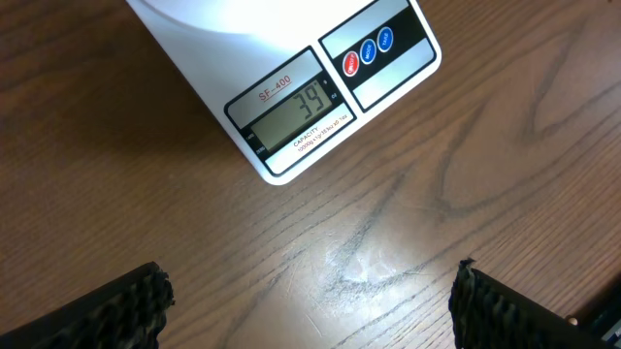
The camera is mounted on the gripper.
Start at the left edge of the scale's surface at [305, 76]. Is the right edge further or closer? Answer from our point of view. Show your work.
Normal (right, down, forward): (0.22, 0.14, -0.96)
Result: Further.
